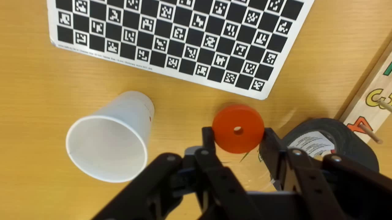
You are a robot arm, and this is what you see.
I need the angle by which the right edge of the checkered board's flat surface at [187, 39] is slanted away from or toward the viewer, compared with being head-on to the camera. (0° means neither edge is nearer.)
5° toward
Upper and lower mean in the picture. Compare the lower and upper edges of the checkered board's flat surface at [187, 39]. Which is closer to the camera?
upper
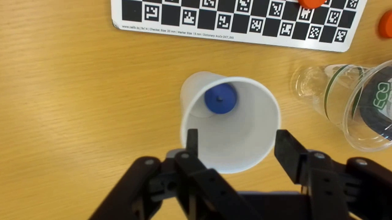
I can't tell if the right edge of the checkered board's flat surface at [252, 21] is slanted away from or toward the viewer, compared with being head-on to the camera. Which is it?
away
